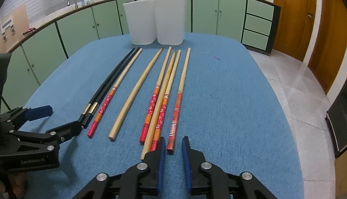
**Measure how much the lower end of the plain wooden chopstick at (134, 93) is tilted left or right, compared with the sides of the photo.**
29° left

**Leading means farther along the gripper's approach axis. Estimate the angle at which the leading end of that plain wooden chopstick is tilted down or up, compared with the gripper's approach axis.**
32° up

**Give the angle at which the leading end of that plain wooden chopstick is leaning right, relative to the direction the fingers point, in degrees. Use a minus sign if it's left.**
11

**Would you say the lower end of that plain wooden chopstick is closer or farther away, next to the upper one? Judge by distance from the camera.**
Closer

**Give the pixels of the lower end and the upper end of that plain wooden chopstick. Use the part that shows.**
(110, 140) and (161, 47)

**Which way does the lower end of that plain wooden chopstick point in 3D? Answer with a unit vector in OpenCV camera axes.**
[-0.16, 0.68, -0.71]

